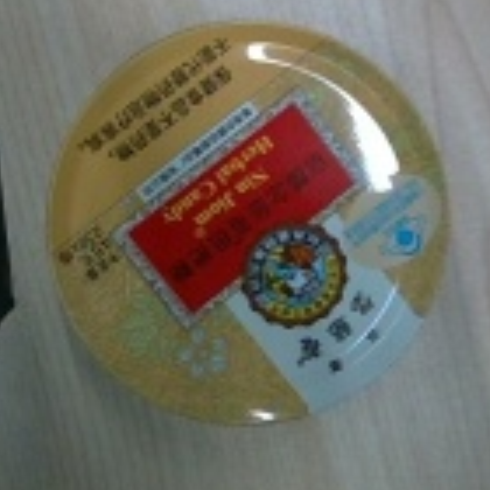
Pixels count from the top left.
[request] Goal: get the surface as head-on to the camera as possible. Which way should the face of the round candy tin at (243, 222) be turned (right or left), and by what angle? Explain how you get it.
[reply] Normal (right, down, forward): x=0.07, y=0.12, z=-0.99
Result: Turn it left by 4°.
